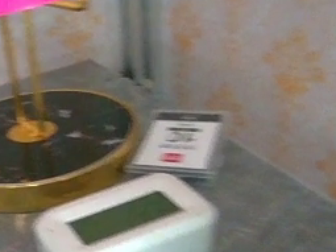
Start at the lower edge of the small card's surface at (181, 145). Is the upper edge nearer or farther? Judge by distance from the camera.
Farther.
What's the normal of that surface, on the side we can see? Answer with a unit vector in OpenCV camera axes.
x=-0.01, y=-0.89, z=-0.45
